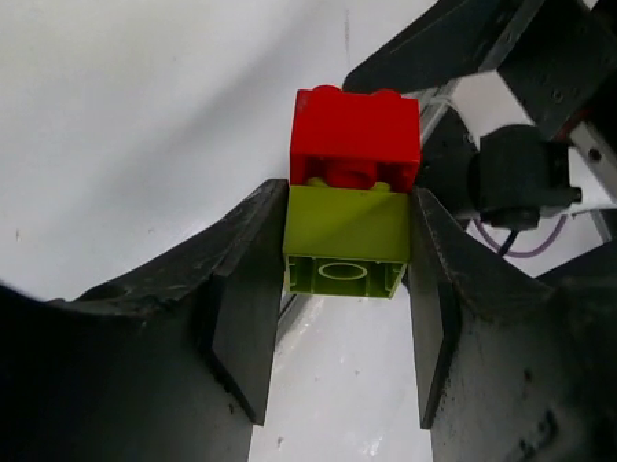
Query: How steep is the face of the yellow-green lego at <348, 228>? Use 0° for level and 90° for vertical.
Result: 42 degrees.
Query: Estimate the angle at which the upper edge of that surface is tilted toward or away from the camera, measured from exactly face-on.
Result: Away from the camera by 8 degrees.
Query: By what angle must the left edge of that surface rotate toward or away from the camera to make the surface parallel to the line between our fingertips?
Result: Turn it away from the camera by 5 degrees.
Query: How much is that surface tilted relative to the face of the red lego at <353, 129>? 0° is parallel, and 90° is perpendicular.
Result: 14 degrees.
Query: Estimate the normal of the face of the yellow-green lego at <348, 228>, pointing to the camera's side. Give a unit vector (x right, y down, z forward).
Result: [-0.02, -0.14, -0.99]
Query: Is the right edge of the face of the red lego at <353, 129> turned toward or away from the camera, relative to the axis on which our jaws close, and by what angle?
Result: Away from the camera by 6 degrees.
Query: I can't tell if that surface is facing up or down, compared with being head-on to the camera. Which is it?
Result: Up.
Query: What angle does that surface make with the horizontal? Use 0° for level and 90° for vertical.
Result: 44 degrees.
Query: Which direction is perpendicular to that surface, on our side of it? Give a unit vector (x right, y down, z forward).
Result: [0.00, -0.37, -0.93]
